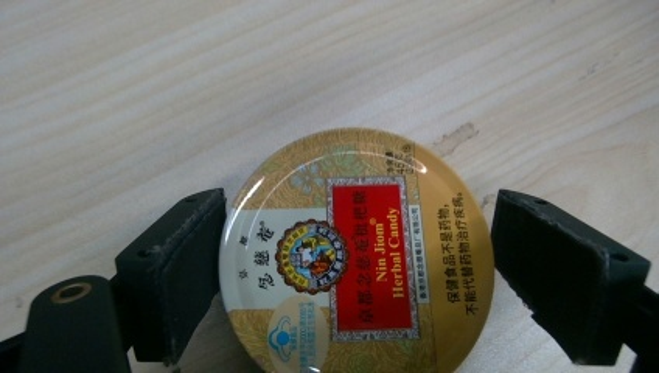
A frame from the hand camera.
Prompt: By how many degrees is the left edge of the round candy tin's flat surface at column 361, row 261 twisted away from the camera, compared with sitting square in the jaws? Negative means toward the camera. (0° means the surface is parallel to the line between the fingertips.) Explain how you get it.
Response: Normal (right, down, forward): x=-0.01, y=-0.24, z=-0.97
Line between the fingertips: x=1.00, y=0.00, z=0.00
Result: 1

